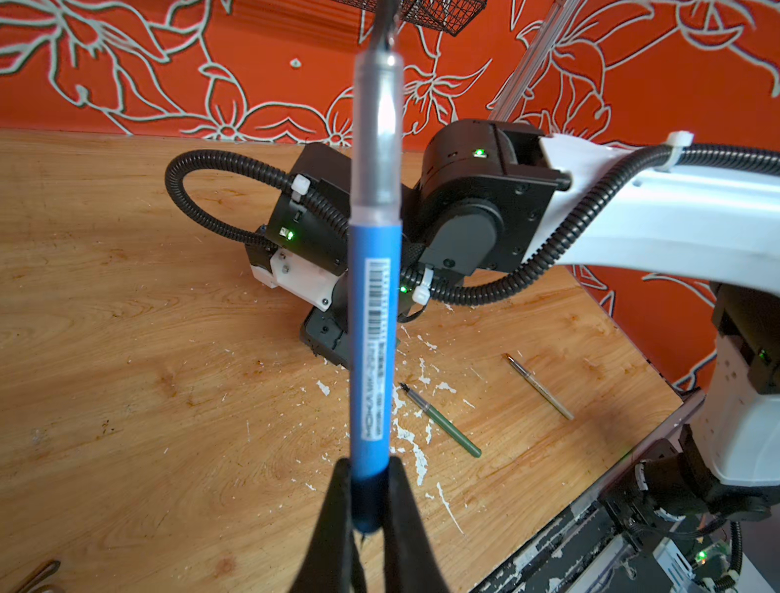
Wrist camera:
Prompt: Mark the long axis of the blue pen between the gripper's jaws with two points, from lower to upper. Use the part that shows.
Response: (x=370, y=533) and (x=381, y=0)

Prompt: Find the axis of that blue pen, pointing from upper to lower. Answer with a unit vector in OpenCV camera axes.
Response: (-0.03, 0.96, 0.28)

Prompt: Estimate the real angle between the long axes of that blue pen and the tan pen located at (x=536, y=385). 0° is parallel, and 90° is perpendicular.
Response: 55°

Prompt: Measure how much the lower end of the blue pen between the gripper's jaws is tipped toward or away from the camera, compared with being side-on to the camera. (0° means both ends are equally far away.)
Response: 19° away

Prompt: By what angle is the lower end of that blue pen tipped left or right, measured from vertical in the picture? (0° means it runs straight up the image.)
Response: 1° left

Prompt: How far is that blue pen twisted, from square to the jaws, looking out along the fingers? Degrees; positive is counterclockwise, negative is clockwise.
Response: -1

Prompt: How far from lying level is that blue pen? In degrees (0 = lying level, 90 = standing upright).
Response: 51°

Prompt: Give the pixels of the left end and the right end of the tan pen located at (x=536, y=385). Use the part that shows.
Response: (x=505, y=354) and (x=572, y=419)

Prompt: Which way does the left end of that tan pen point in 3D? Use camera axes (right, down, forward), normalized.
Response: (-0.70, -0.68, 0.23)

